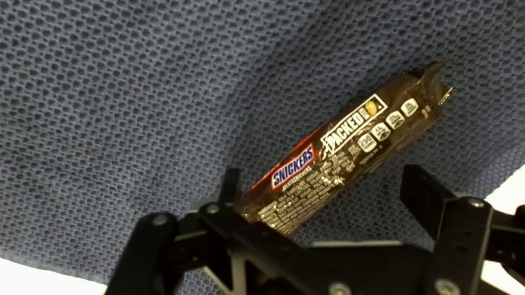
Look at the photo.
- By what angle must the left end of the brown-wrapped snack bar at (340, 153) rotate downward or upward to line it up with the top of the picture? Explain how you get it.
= Ends: left (248, 226); right (447, 70)
Result: Turn it 38 degrees up
